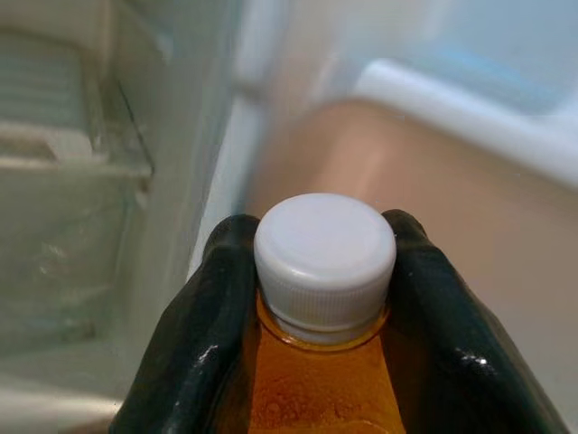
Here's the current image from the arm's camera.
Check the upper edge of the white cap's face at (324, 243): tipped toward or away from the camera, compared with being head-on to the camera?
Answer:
away
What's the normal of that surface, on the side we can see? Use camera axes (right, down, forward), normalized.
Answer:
[0.00, -0.73, -0.68]
